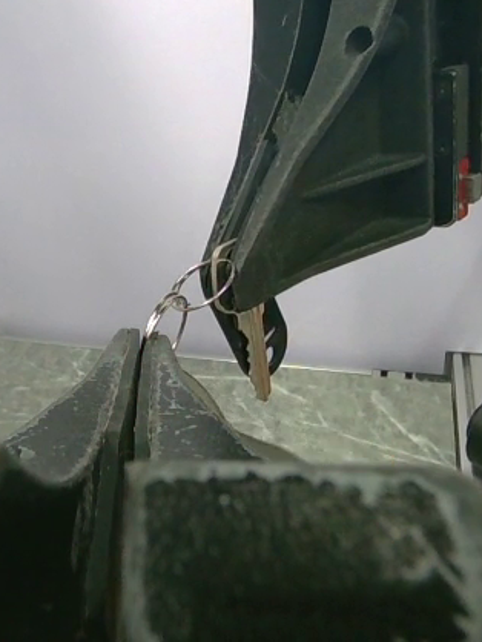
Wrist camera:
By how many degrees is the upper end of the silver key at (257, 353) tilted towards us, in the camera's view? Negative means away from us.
39
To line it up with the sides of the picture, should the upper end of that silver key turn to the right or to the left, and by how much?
turn it right by 10 degrees
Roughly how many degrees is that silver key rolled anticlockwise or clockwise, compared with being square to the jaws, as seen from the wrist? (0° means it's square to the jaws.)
anticlockwise by 12 degrees
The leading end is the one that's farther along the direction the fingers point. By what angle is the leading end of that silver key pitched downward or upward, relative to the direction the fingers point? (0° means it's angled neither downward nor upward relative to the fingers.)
up by 72 degrees
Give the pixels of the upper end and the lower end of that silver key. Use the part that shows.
(249, 306) and (265, 401)
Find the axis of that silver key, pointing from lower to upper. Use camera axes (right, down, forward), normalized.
(-0.14, -0.80, -0.59)
